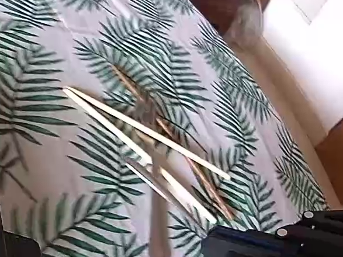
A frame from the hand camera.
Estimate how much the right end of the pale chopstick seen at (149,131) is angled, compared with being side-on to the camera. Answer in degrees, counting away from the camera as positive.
13
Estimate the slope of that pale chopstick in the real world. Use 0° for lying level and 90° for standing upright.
2 degrees.
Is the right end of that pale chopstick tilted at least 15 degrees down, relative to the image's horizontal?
Yes.
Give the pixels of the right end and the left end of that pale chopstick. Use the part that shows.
(230,178) and (64,86)
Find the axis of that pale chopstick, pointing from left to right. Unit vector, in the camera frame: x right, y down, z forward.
(0.85, 0.46, 0.26)
